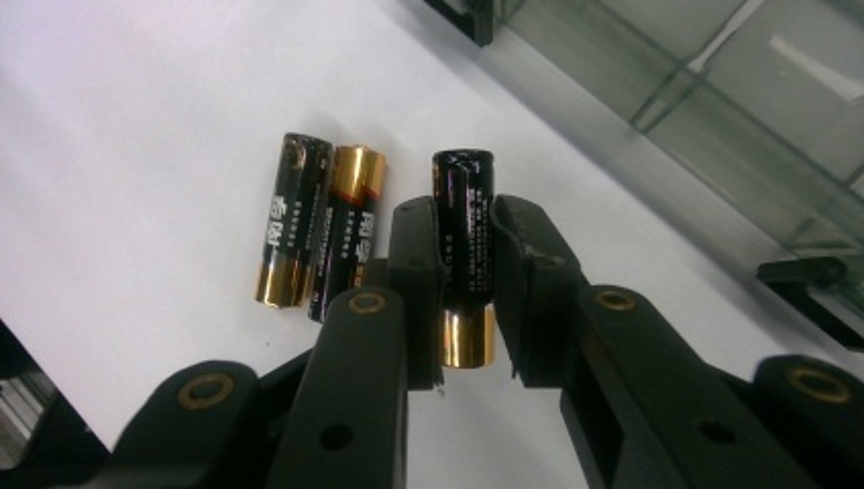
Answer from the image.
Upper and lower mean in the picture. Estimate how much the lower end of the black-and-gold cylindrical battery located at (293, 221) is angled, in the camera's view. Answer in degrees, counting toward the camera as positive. -4
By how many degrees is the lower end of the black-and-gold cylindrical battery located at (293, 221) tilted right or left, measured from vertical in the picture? left by 10°
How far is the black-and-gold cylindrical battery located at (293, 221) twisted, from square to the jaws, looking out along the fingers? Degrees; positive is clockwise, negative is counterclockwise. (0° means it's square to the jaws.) 11
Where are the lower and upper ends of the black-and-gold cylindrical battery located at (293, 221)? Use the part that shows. (278, 307) and (308, 136)
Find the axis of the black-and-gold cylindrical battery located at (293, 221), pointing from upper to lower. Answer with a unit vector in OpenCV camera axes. (-0.19, 0.98, 0.07)
